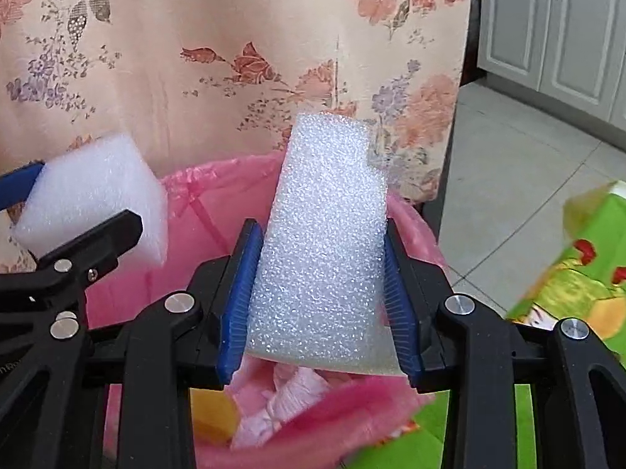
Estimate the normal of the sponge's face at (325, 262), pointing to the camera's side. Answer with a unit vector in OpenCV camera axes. [0.07, -0.36, -0.93]
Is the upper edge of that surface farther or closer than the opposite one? farther
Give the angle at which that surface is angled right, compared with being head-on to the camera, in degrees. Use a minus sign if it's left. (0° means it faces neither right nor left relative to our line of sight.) 6
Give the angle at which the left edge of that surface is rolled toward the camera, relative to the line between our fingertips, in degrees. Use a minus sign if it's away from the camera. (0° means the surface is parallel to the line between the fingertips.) 5
